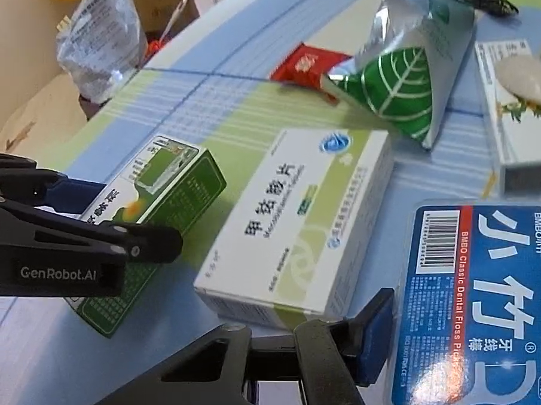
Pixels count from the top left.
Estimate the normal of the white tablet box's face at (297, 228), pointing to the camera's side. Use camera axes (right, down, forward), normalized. (-0.32, -0.68, -0.66)
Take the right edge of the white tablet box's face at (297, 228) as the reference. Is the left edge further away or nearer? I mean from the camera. further away
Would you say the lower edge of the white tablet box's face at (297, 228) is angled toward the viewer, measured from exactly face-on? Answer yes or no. yes
